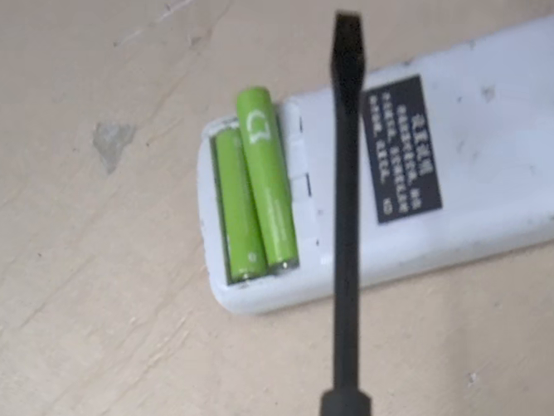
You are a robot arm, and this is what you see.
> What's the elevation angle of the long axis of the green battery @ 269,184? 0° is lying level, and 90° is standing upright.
3°.
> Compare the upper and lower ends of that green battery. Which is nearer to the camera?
Lower.
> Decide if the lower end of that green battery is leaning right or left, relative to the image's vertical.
Right.
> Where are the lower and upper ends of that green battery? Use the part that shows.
284,270 and 252,87
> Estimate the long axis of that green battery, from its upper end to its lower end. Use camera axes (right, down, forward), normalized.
[0.16, 0.86, -0.49]
